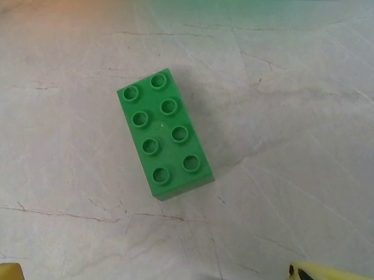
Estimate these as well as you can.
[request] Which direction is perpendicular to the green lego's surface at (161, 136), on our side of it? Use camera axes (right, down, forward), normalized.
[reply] (-0.15, -0.29, -0.94)
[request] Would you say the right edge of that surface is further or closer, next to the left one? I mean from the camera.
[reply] closer
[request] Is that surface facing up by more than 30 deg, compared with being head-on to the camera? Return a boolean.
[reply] false
